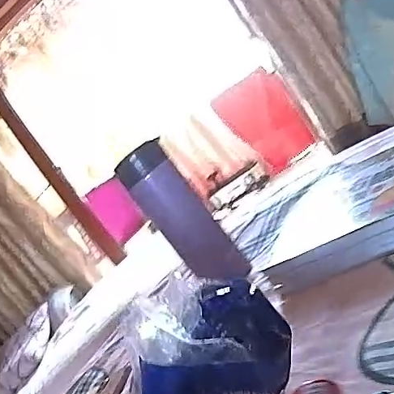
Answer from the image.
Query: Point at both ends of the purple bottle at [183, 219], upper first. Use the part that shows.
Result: [130, 152] and [238, 285]
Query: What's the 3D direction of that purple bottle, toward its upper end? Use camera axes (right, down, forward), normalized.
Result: (-0.63, -0.77, -0.09)
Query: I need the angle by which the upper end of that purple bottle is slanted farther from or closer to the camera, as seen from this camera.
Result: 6° closer
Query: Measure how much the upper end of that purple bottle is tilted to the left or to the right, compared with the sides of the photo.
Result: 39° left
